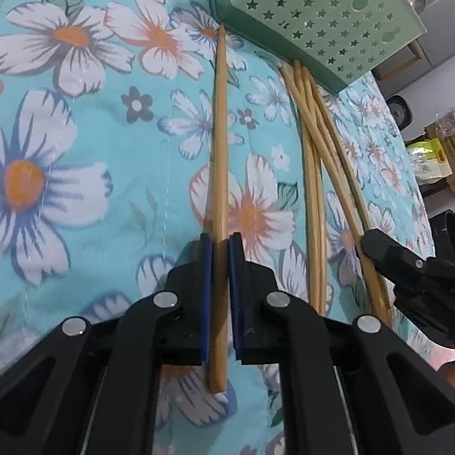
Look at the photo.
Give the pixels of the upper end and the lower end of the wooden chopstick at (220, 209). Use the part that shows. (220, 24) and (218, 392)
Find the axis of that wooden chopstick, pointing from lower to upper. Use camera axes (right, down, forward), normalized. [-0.01, -0.93, 0.36]
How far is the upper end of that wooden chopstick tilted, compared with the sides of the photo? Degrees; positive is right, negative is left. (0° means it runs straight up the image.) 0
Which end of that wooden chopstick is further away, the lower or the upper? The upper end.
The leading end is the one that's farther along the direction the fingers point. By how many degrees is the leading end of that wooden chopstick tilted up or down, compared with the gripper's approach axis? 43° up.
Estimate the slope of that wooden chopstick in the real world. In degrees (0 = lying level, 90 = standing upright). 2°.
